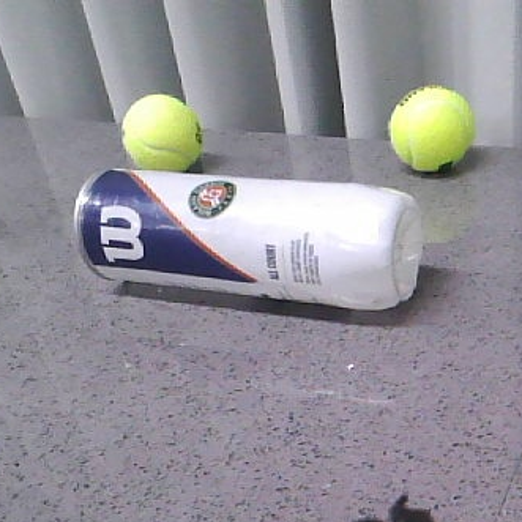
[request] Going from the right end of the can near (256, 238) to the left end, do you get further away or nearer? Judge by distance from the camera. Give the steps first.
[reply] Ends: left (75, 219); right (421, 255)
Axis, right to left (right, down, forward): x=-0.88, y=-0.09, z=0.46
Result: Further away.
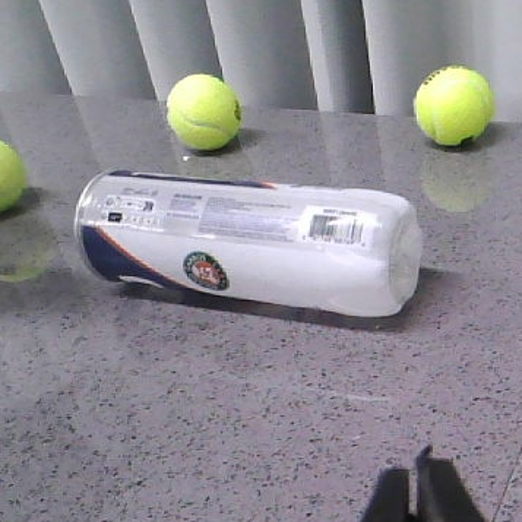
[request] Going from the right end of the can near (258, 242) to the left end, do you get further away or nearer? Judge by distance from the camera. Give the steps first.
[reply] Ends: left (75, 221); right (420, 261)
Axis, right to left (right, down, forward): x=-0.92, y=-0.10, z=0.37
Result: Further away.
